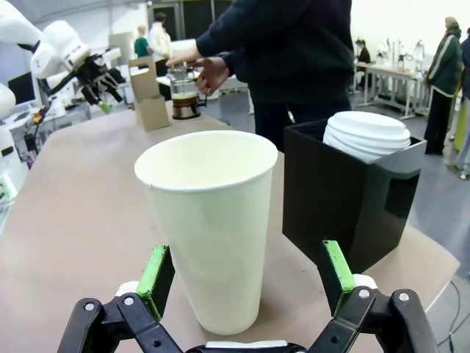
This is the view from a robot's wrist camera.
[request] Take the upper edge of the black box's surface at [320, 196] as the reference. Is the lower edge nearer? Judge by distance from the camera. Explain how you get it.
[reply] Normal (right, down, forward): [-0.89, 0.27, -0.37]
Result: Nope.
